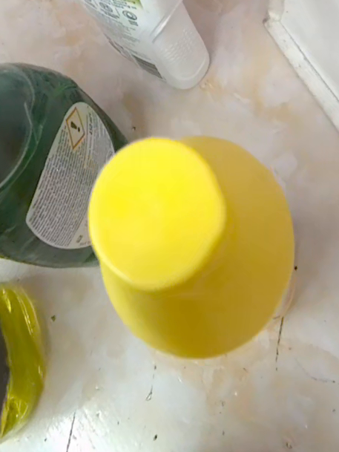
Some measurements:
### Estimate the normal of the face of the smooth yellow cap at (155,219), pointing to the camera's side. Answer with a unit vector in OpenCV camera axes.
x=-0.18, y=-0.15, z=-0.97

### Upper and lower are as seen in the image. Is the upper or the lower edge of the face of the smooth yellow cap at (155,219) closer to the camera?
Lower

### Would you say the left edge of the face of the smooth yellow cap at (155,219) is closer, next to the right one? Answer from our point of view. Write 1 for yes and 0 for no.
0

